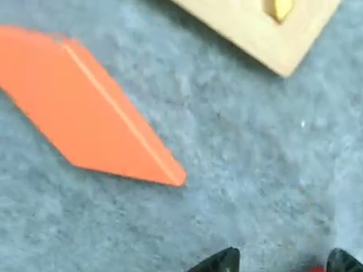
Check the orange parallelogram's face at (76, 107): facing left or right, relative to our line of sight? Left
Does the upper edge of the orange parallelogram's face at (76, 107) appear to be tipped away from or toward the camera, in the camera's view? Toward the camera
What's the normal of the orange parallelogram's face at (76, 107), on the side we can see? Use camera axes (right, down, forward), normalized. (-0.27, 0.32, -0.91)
